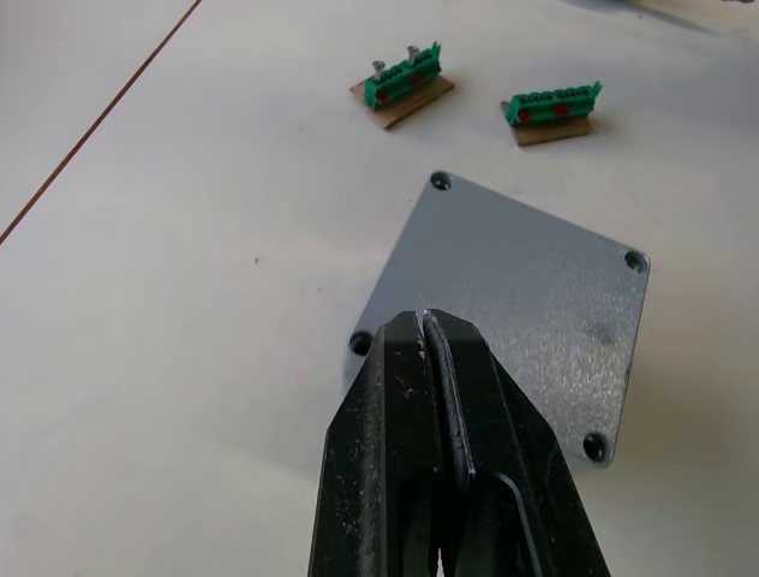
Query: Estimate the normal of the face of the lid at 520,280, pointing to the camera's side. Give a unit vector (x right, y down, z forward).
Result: [0.08, -0.41, -0.91]
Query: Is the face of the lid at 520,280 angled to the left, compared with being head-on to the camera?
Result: no
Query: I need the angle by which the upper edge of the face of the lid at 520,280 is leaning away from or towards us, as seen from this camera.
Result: away from us by 27°
